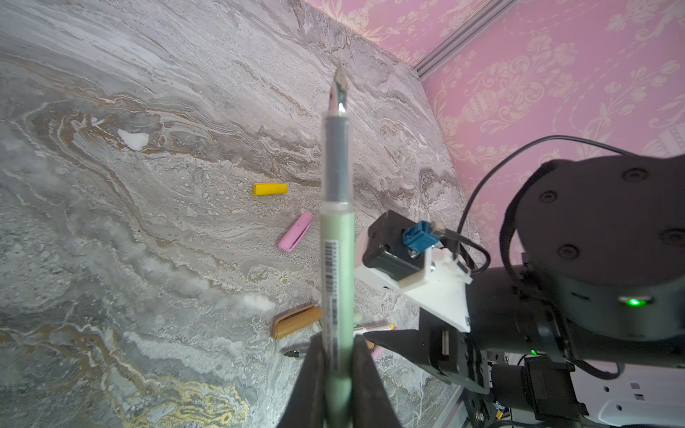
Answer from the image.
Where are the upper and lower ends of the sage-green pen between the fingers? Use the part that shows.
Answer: <337, 67> and <339, 427>
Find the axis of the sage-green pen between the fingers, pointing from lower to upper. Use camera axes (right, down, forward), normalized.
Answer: x=-0.01, y=-0.99, z=-0.12
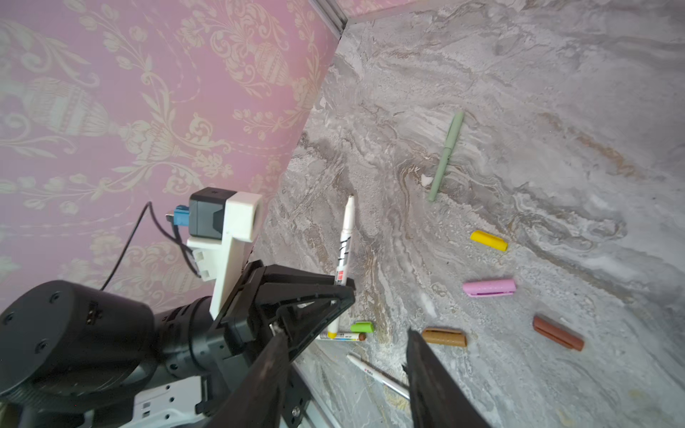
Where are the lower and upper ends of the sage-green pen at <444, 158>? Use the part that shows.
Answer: <430, 201> and <461, 110>
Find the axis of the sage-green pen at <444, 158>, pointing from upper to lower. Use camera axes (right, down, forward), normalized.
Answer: x=-0.34, y=0.94, z=0.01
